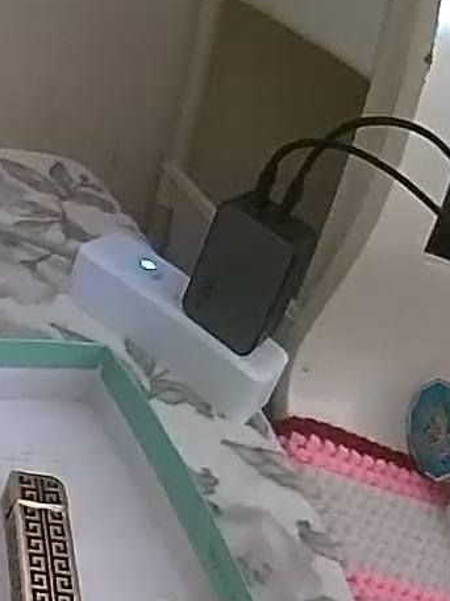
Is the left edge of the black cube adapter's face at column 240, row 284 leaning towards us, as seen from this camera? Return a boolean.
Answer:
false
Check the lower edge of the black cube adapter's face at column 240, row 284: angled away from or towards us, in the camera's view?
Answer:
away
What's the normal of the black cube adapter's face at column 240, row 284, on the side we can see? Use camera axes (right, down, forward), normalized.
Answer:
[-0.37, 0.30, -0.88]
